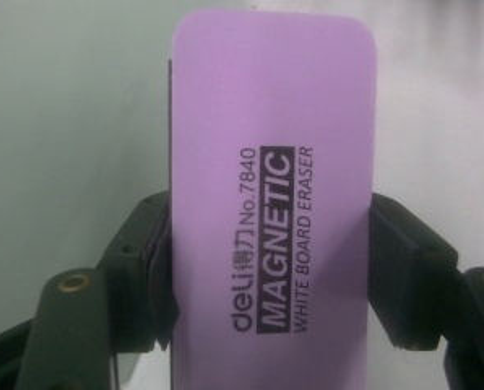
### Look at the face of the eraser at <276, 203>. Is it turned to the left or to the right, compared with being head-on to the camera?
Right.

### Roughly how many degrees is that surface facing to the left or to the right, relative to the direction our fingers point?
Right by 5 degrees.

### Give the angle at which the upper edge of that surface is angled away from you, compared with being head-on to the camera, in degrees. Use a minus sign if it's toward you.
-3

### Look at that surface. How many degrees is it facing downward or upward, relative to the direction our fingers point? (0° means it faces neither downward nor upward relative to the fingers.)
Up by 16 degrees.

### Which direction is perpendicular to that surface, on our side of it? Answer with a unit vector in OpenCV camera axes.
(0.11, 0.03, -0.99)

